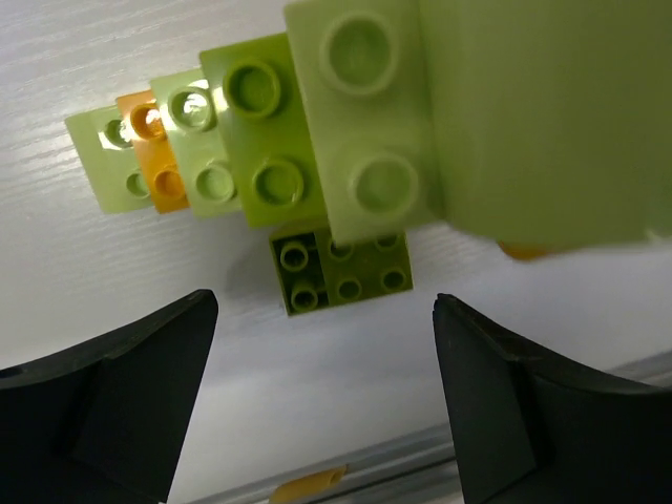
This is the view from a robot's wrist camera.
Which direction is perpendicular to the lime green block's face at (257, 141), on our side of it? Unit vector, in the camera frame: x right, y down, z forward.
x=-0.04, y=0.33, z=-0.94
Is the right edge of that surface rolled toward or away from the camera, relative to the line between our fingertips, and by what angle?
Toward the camera by 2 degrees.
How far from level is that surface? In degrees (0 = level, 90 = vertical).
9 degrees.
